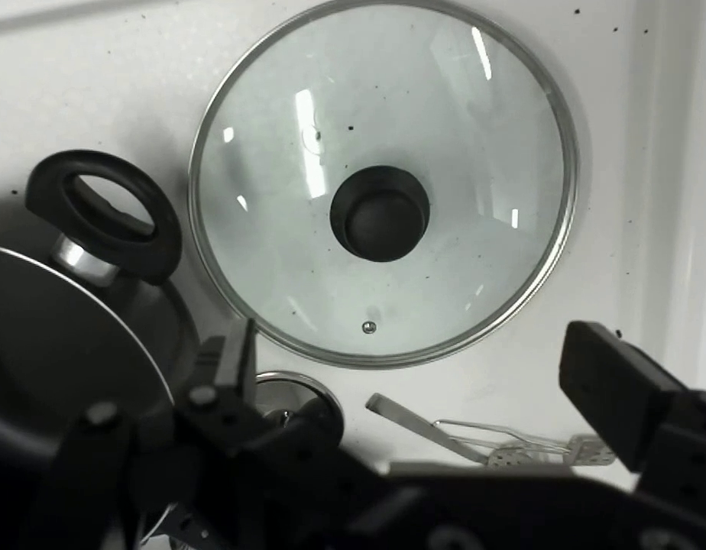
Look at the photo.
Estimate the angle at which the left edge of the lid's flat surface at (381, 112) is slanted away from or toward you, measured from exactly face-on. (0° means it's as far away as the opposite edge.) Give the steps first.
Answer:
Normal (right, down, forward): [0.02, 0.39, -0.92]
Result: toward me by 4 deg
